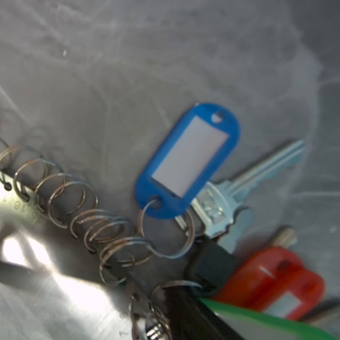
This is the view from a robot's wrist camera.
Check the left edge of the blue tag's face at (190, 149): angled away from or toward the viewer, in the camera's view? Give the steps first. Normal (right, down, forward): x=0.31, y=0.17, z=-0.93
Result: toward the viewer
